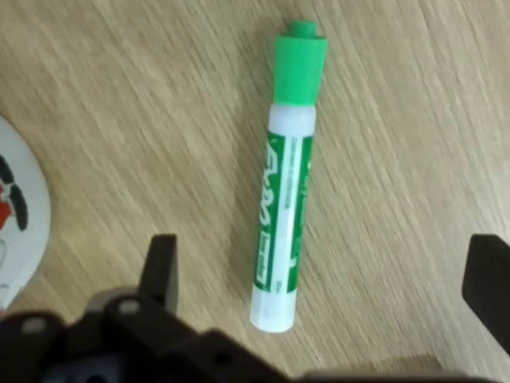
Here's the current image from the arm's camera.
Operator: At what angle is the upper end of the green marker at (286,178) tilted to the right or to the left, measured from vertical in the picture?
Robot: Right by 6 deg
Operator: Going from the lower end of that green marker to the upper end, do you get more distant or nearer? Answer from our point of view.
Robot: Nearer
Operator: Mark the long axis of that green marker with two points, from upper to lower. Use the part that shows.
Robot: (303,20) and (270,332)
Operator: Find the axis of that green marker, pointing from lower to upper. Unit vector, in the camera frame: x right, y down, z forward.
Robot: x=0.08, y=-0.93, z=-0.36
